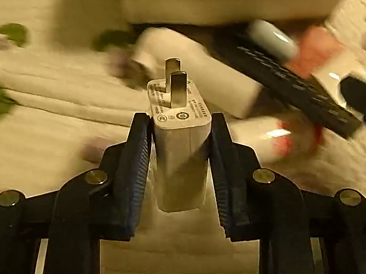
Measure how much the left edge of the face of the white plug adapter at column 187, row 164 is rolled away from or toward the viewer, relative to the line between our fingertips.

7 degrees toward

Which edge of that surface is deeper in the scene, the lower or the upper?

lower

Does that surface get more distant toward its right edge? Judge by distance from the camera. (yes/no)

yes

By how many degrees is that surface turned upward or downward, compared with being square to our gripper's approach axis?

8 degrees down

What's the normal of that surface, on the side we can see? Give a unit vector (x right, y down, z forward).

[0.15, 0.64, -0.75]

